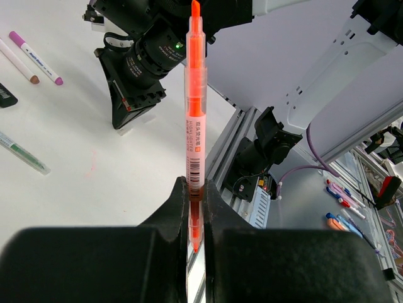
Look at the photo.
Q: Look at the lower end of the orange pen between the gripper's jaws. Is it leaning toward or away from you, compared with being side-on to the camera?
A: Away
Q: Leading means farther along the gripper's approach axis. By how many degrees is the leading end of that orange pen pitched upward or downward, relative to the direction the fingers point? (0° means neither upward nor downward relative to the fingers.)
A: 64° up
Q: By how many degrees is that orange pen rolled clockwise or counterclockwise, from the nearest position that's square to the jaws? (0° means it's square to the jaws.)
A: 0°
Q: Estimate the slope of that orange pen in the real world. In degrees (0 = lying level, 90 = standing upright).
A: 52°
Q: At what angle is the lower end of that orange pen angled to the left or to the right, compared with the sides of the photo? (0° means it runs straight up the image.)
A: 0°
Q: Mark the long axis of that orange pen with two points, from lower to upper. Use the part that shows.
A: (x=195, y=251) and (x=196, y=0)
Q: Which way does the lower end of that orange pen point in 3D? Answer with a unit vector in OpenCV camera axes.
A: [-0.01, 0.92, 0.39]
